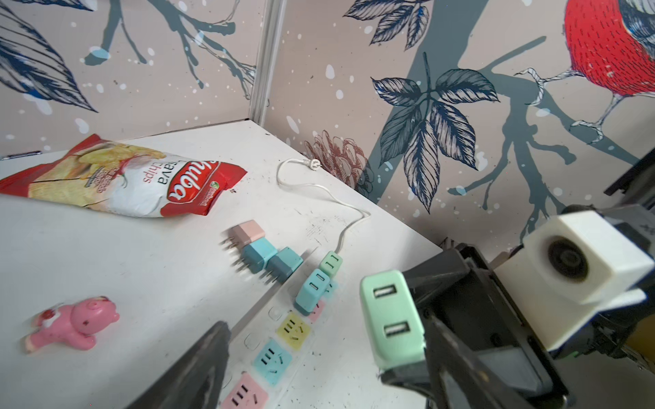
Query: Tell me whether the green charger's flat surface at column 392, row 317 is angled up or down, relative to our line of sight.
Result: up
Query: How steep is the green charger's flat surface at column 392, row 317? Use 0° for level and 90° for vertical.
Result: 36 degrees
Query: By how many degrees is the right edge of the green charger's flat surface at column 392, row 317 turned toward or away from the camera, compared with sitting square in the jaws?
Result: toward the camera by 11 degrees
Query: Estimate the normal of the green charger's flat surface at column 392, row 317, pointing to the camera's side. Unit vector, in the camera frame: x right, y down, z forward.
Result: [-0.18, -0.55, -0.81]
